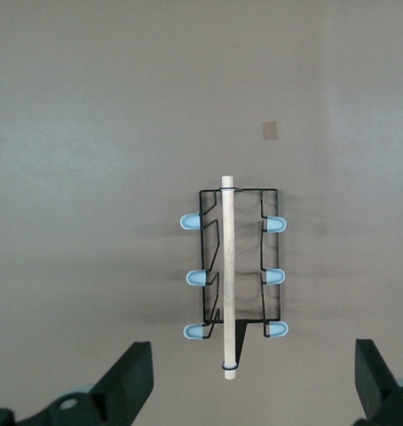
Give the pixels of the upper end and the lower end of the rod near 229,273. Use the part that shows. 228,176 and 230,379
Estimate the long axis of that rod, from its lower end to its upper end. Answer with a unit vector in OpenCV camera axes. x=-0.01, y=-1.00, z=-0.05
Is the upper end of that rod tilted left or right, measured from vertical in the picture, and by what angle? 0°
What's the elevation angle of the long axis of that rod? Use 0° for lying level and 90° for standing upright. 0°
